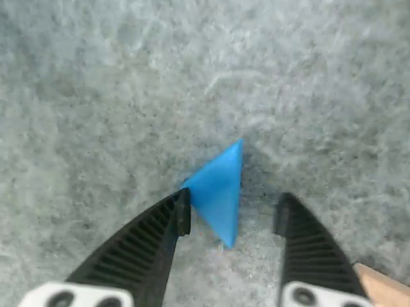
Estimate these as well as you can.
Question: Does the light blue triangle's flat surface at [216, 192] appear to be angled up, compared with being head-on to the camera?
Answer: no

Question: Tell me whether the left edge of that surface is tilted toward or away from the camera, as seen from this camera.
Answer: away from the camera

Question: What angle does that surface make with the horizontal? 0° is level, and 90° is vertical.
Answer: 16°

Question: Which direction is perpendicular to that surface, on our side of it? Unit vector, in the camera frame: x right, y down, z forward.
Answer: [-0.36, 0.19, -0.91]

